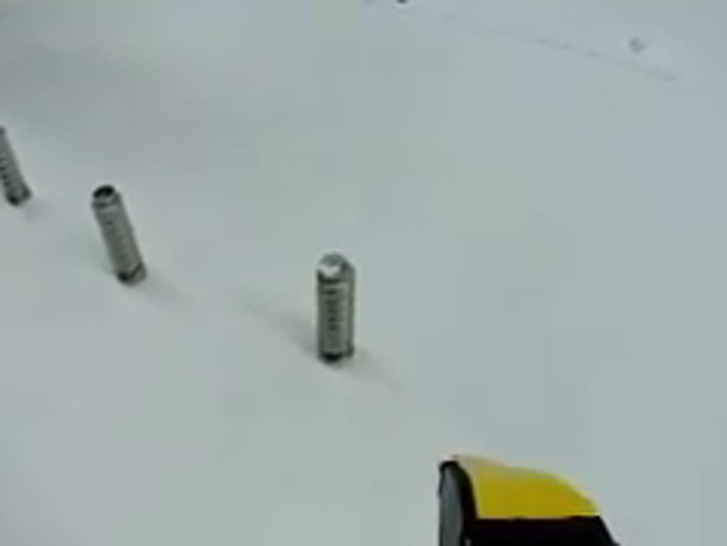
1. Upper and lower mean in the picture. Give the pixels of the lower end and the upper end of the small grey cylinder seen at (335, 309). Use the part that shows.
(336, 362) and (334, 255)
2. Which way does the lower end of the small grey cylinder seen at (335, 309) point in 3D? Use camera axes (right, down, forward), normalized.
(0.00, 0.68, 0.73)
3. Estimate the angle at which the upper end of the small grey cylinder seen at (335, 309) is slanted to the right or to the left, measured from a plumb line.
0°.
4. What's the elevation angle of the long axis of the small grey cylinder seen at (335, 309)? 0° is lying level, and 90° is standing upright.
89°.
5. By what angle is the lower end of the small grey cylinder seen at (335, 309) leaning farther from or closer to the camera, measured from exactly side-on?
50° farther from the camera.
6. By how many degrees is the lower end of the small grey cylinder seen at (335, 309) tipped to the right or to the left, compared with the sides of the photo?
1° to the right.
